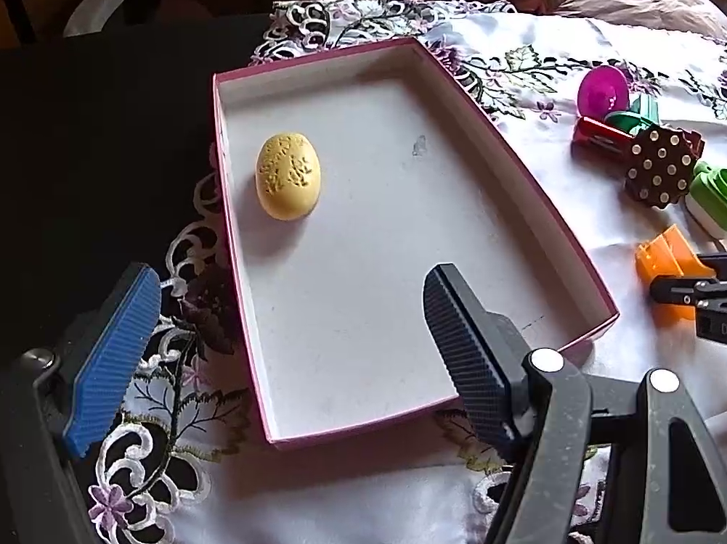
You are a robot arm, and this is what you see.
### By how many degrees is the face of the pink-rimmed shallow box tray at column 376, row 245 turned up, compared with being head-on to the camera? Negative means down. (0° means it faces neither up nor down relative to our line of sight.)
35

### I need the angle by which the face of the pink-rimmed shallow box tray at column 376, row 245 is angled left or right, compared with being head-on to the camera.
2 degrees right.

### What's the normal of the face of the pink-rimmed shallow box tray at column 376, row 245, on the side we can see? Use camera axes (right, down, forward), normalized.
x=0.01, y=-0.52, z=-0.86

